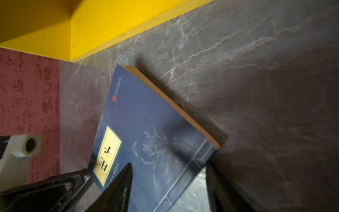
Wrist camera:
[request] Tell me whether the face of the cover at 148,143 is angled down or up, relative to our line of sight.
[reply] down
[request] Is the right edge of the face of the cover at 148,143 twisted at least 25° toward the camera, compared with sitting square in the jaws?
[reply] yes
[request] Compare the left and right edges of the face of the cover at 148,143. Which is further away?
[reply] left
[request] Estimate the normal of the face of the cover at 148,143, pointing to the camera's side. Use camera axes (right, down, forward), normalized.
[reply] (-0.53, 0.08, -0.85)
